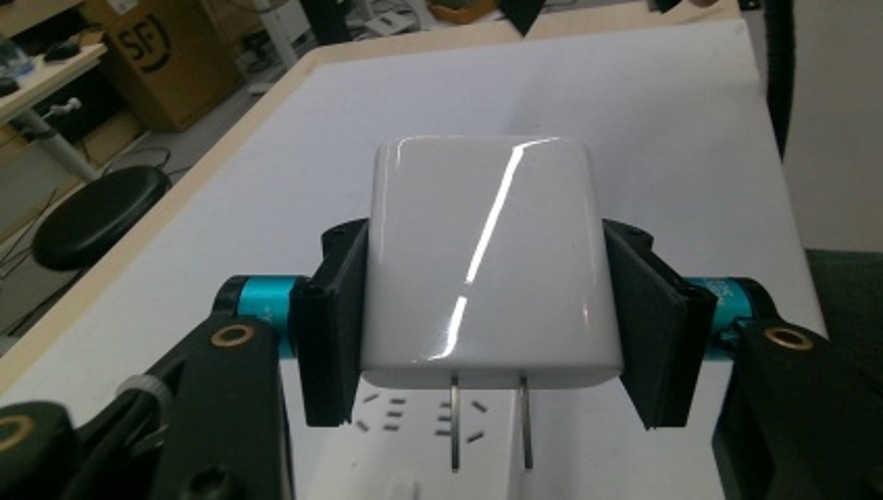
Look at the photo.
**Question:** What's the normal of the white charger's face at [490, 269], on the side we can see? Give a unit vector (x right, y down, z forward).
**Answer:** [-0.05, -0.39, -0.92]

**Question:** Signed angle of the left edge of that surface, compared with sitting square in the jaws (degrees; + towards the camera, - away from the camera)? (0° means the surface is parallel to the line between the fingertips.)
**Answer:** -3

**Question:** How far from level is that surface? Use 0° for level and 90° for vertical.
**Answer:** 24°

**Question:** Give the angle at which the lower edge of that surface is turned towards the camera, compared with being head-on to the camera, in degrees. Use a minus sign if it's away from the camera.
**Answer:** 21

